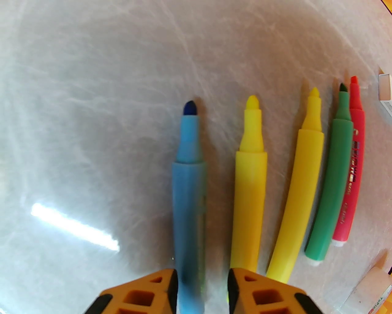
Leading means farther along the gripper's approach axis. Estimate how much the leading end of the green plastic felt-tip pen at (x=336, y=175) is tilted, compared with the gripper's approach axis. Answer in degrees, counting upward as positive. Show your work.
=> Ends: upper (x=344, y=83); lower (x=309, y=264)
Axis, lower to upper (right, down, forward): (0.16, -0.99, -0.06)
Fingers: (0.01, -0.41, 0.91)
Result: 69
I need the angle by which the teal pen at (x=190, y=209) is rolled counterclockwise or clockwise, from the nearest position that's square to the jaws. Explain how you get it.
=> Ends: upper (x=190, y=101); lower (x=190, y=313)
Axis, lower to upper (right, down, forward): (0.01, -1.00, -0.08)
Fingers: (0.01, -0.41, 0.91)
Result: CW by 1°.
